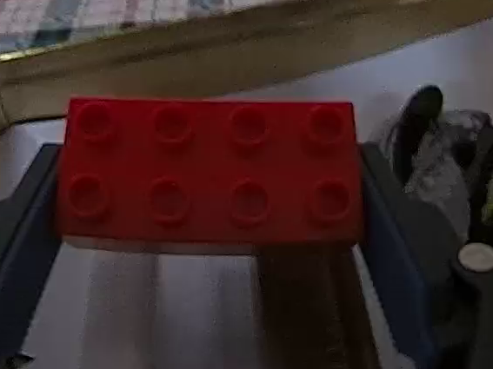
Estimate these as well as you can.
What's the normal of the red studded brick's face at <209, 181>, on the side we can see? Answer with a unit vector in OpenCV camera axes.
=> (0.04, -0.24, -0.97)
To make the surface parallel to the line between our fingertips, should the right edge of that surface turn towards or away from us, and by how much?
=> turn it away from us by 2°
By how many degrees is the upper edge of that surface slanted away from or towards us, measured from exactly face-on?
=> away by 14°
